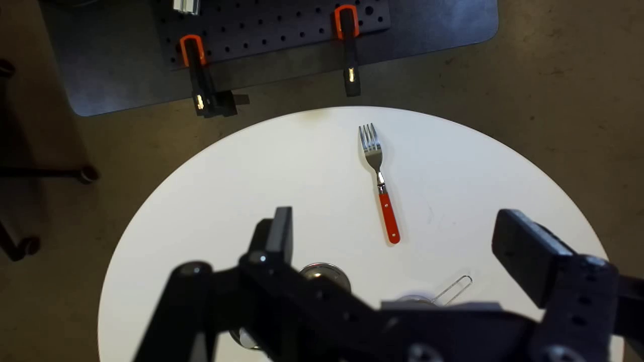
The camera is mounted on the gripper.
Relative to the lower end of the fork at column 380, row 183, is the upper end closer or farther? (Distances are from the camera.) closer
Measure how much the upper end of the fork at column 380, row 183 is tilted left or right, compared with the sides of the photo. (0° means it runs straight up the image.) left by 14 degrees
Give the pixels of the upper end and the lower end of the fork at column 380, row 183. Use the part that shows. column 365, row 124 and column 396, row 243
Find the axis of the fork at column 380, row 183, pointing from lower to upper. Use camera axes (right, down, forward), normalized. x=-0.27, y=-0.94, z=-0.18
